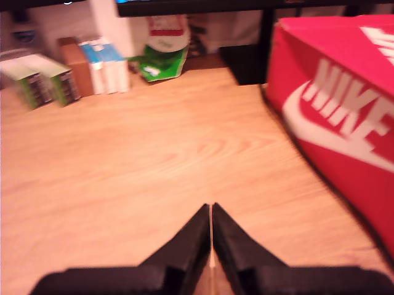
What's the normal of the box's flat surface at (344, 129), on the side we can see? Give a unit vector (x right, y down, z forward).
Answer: (-0.99, 0.02, -0.17)
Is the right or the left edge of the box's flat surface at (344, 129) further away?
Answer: left
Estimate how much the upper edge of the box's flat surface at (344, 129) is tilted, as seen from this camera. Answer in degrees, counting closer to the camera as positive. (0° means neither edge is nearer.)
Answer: 0
